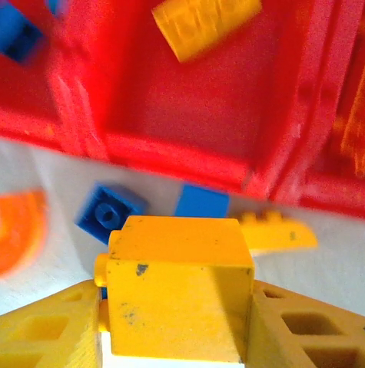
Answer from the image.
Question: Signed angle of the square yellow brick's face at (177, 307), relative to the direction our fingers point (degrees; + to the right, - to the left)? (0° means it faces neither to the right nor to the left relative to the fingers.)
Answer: -6

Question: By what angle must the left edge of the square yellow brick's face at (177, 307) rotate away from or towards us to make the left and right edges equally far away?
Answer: turn it 7 degrees towards us

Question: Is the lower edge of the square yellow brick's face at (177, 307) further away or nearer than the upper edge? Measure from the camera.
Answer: further away

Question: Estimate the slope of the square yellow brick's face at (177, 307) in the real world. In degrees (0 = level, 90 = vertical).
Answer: 13 degrees

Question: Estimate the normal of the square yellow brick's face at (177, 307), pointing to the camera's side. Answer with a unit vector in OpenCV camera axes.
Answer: x=-0.07, y=0.28, z=-0.96

